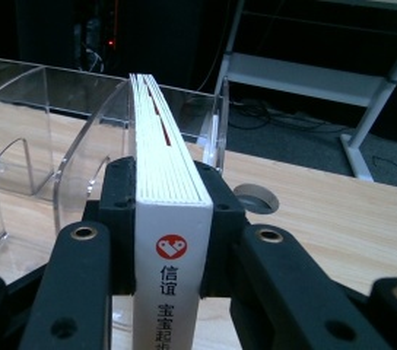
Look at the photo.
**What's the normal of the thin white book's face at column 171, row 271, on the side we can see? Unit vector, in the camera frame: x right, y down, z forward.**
x=0.20, y=0.37, z=-0.91

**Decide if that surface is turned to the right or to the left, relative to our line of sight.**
To the right.

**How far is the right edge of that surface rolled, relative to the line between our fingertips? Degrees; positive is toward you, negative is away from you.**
0

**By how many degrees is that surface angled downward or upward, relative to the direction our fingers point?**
Downward by 4 deg.

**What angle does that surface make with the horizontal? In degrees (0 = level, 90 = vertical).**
74 deg.

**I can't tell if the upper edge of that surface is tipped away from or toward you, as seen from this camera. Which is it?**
Toward me.

